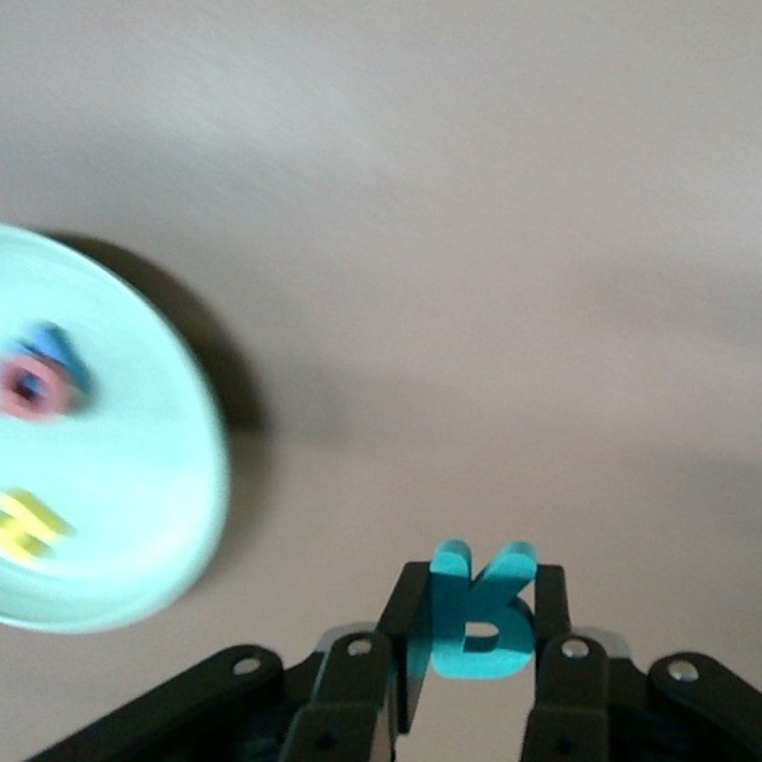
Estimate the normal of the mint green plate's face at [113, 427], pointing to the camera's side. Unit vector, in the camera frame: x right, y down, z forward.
x=-0.28, y=0.25, z=-0.93

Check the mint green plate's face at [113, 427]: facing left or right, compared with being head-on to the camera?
Left

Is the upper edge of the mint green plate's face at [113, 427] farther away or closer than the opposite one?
Closer

